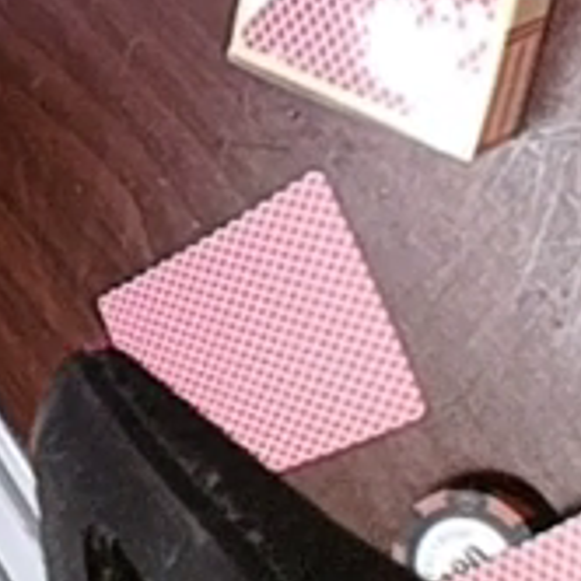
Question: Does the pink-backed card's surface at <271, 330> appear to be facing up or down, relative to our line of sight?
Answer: down

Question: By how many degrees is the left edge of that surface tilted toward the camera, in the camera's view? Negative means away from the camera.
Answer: -39

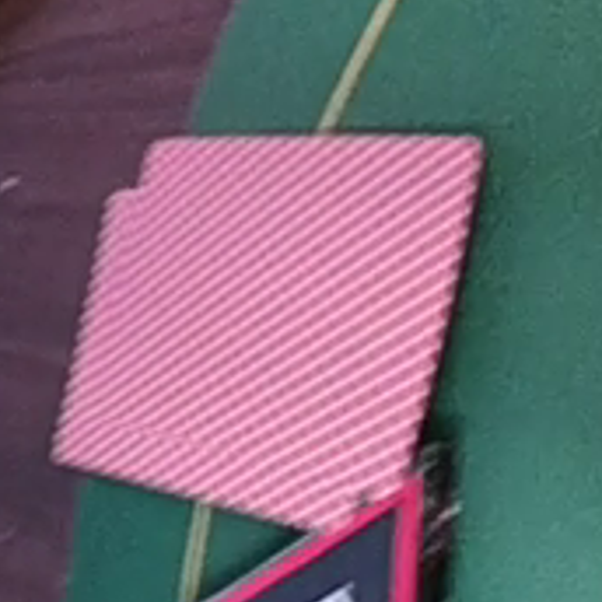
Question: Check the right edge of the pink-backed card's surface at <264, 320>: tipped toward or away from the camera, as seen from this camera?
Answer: toward

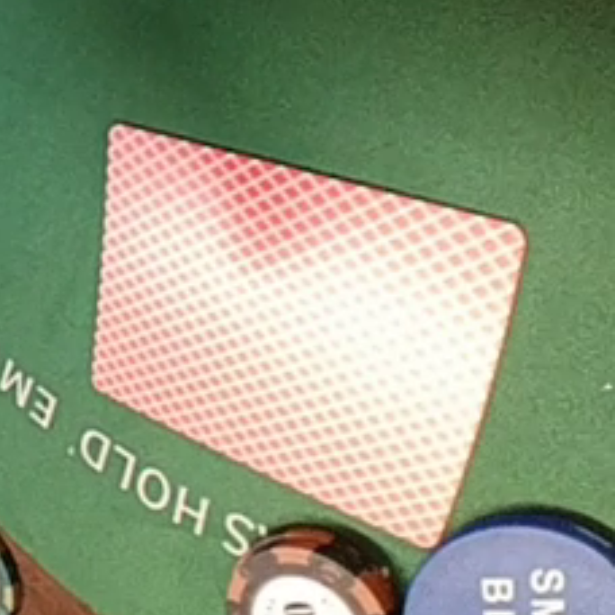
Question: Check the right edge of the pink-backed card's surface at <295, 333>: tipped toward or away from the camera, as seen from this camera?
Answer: toward

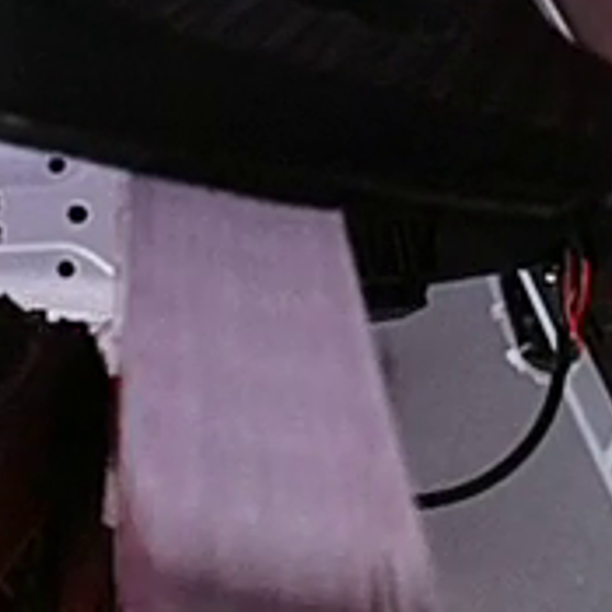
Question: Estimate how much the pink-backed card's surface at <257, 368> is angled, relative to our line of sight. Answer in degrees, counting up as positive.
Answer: 48

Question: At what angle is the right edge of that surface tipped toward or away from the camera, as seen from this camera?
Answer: away by 10 degrees

